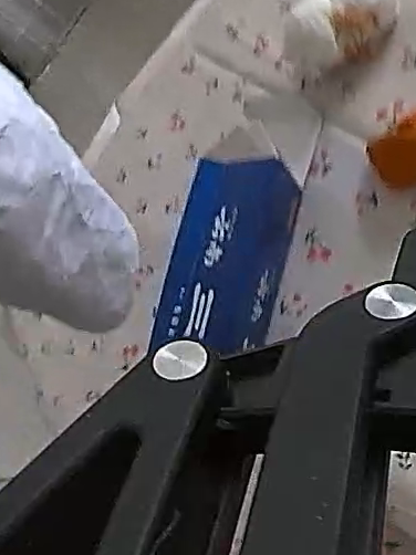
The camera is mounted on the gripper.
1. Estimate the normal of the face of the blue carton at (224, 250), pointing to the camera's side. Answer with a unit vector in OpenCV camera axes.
(-0.73, -0.31, -0.60)
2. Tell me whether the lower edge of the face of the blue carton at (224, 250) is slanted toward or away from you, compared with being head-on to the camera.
toward me
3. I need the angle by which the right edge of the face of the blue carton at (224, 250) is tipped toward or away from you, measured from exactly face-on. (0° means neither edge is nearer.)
toward me by 50 degrees
